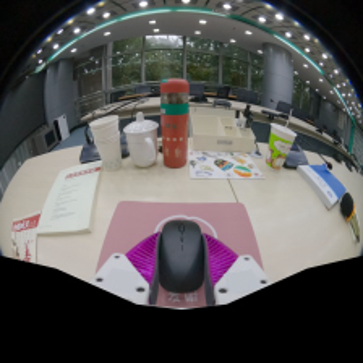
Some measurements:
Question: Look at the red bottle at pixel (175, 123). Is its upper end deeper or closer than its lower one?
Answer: closer

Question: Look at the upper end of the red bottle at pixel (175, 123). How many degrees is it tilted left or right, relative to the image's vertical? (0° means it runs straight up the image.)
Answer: left by 1°

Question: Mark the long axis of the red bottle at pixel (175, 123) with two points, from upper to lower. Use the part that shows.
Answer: (174, 79) and (176, 167)

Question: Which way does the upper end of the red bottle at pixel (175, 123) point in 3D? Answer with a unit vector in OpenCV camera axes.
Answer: x=0.00, y=-0.81, z=-0.58

